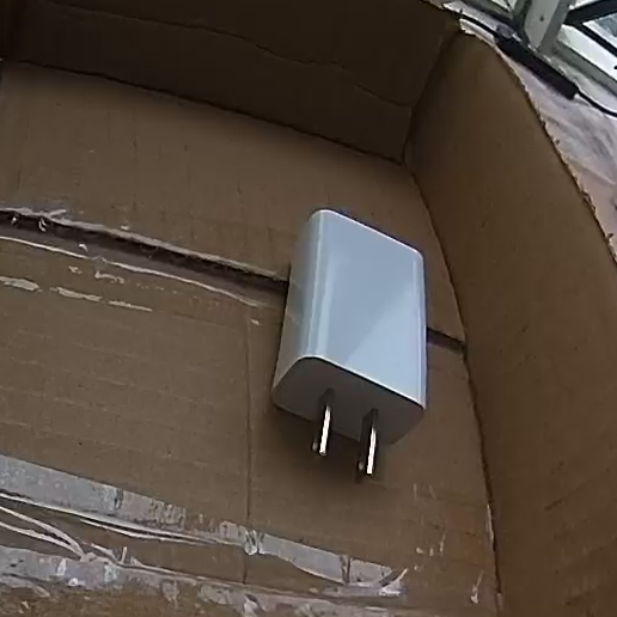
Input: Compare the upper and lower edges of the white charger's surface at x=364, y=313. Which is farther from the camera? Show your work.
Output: Normal (right, down, forward): [0.43, -0.57, -0.70]
Result: the upper edge
